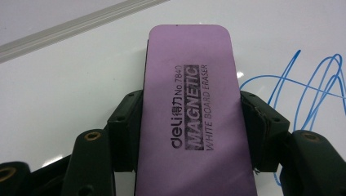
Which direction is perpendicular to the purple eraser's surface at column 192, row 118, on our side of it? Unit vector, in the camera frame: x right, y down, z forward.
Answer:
(0.01, -0.39, -0.92)
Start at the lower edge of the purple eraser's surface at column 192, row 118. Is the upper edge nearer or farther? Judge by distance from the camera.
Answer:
Farther
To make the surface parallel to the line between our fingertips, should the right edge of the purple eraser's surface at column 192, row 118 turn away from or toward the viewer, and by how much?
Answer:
0°
